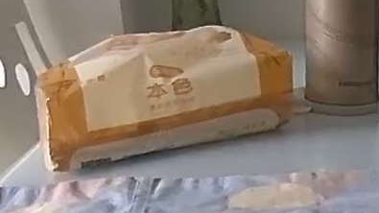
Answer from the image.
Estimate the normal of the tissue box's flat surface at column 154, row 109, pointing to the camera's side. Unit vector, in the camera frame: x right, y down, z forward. (0.20, -0.03, -0.98)
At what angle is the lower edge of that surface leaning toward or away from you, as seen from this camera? Toward by 2°.
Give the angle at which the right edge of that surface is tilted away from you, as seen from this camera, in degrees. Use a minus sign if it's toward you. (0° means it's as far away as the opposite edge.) 8
